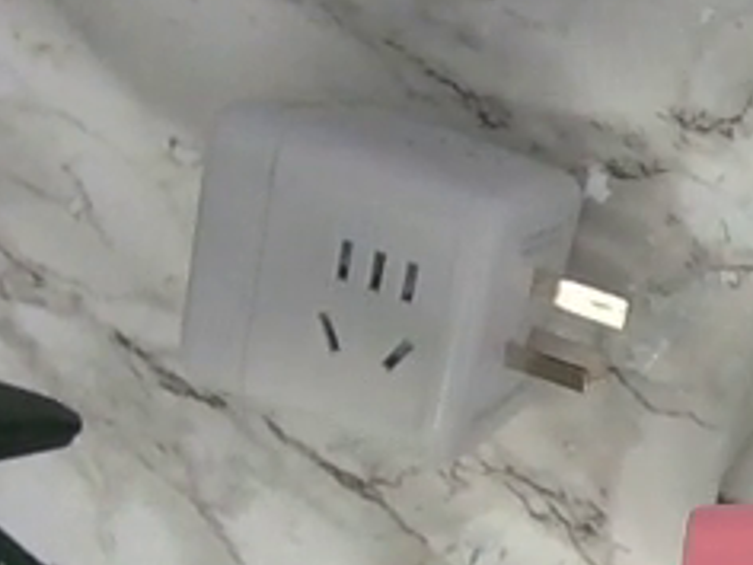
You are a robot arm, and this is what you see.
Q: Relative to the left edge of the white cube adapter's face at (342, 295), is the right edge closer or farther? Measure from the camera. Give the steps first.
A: Normal (right, down, forward): (-0.40, 0.15, -0.91)
Result: Closer
